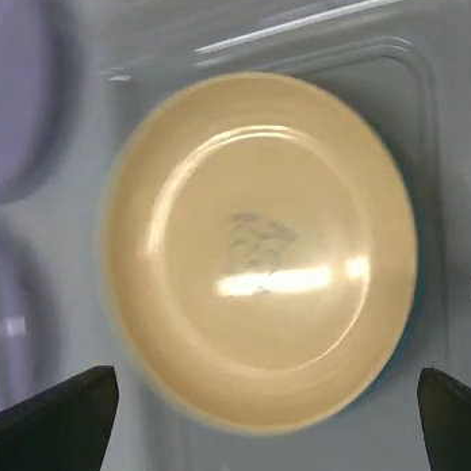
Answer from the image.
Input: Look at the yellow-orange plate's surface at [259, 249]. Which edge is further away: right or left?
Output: left
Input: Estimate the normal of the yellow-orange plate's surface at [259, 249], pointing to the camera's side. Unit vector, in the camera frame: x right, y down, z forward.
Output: (-0.44, -0.01, -0.90)
